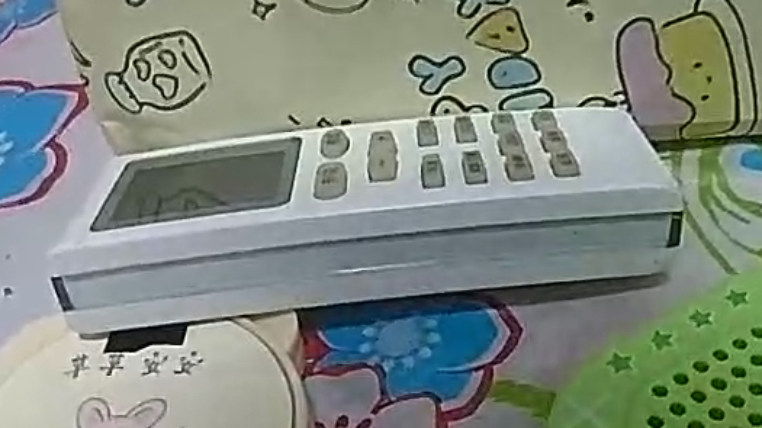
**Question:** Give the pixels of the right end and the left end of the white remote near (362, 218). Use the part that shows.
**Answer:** (680, 182) and (48, 272)

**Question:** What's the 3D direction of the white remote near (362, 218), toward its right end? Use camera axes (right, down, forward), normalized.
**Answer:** [0.99, -0.13, -0.01]

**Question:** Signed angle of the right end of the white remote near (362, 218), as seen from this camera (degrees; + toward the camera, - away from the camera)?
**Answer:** 2

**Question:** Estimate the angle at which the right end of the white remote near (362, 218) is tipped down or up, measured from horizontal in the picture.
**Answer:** Up by 8 deg

